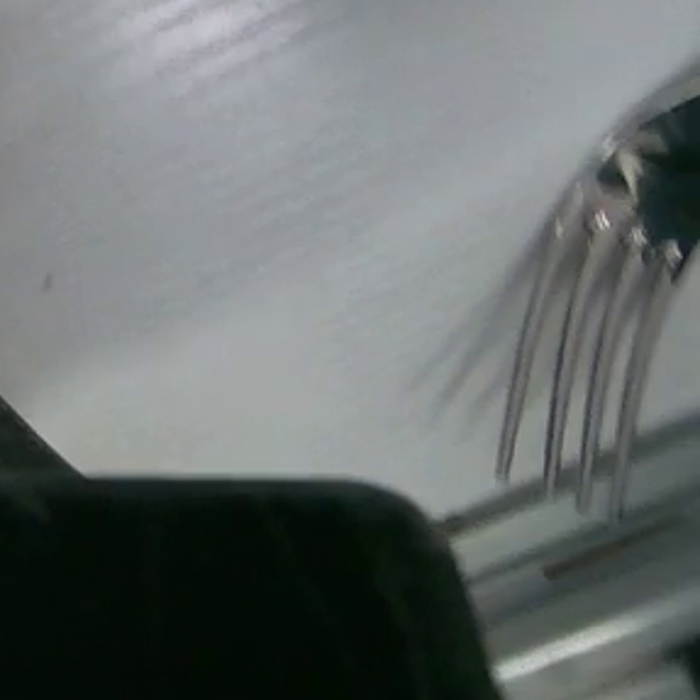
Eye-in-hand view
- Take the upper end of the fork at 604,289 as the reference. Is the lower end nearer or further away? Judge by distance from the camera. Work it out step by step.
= Ends: lower 553,501; upper 657,73
Axis, upper to lower (right, down, forward): [-0.13, 0.86, 0.49]
Result: Further away
